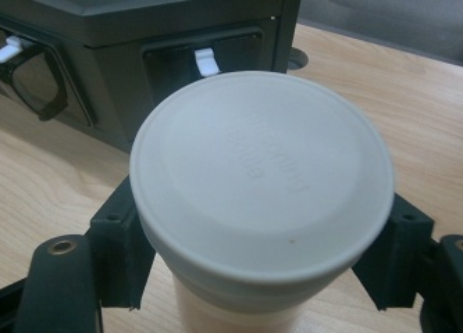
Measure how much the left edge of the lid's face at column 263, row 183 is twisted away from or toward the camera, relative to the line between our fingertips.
0°
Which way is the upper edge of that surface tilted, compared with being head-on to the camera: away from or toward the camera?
away
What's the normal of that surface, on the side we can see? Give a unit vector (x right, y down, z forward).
[0.03, -0.59, -0.81]
